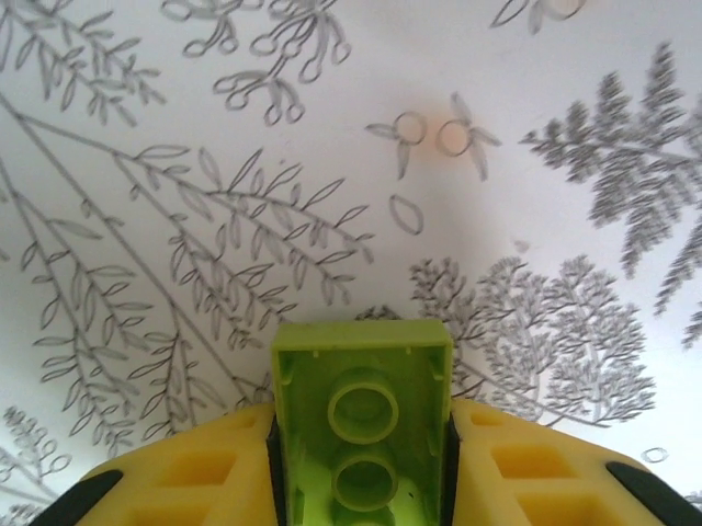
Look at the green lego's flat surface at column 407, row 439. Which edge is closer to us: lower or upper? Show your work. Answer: Normal (right, down, forward): [0.02, 0.20, -0.98]
Result: The upper edge
